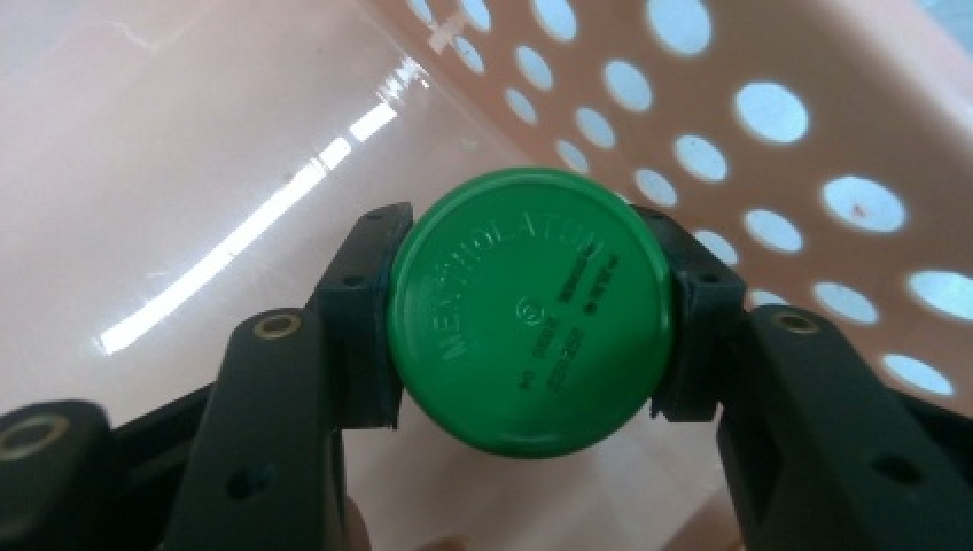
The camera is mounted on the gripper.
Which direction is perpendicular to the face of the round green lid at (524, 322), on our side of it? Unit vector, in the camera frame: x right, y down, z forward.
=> x=0.02, y=-0.03, z=-1.00
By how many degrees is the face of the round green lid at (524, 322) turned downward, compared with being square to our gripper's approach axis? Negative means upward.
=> -19
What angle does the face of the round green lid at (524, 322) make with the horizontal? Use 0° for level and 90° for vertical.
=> 2°.
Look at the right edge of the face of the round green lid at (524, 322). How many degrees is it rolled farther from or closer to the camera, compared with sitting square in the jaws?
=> 1° farther.
